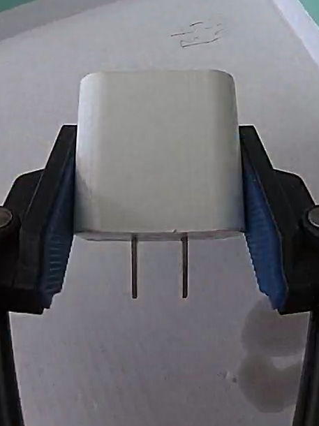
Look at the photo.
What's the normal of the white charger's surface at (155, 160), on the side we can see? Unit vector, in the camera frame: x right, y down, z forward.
x=-0.01, y=-0.13, z=-0.99
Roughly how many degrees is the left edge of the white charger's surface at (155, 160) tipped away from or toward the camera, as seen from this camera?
1° away.
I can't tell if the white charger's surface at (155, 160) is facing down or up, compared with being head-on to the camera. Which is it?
Up.
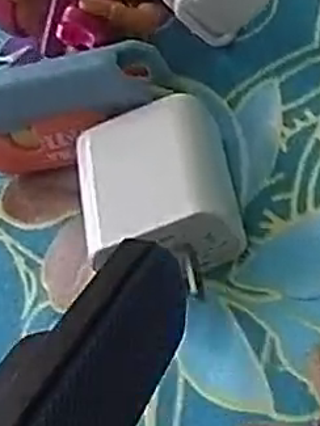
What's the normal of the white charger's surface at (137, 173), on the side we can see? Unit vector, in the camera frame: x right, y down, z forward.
x=-0.45, y=-0.45, z=-0.77
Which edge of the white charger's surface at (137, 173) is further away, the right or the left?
Left.
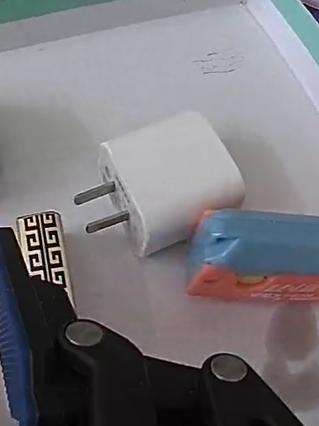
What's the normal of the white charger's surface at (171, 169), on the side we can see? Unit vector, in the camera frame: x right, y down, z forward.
x=0.15, y=-0.43, z=-0.89
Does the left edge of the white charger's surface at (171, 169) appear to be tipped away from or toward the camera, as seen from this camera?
Toward.
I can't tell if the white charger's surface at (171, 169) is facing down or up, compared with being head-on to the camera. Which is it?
Up.
